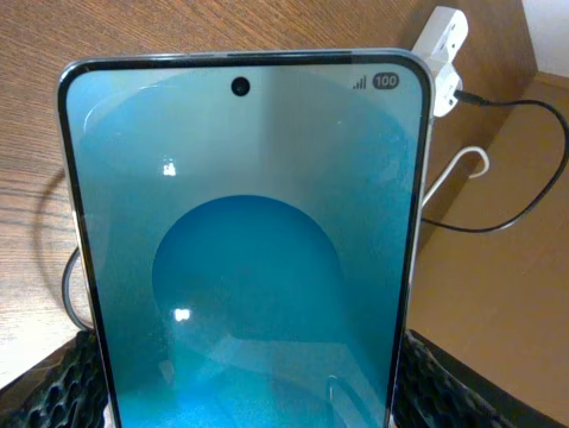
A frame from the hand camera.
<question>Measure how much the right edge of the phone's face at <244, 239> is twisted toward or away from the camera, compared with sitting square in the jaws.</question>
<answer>0 deg.</answer>
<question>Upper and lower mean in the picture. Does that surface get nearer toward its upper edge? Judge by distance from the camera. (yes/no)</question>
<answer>Yes.</answer>
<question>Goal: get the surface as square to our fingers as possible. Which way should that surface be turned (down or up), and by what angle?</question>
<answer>Turn it down by 9 deg.</answer>
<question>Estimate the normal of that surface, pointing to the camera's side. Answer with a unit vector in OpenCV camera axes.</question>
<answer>x=0.07, y=0.30, z=-0.95</answer>
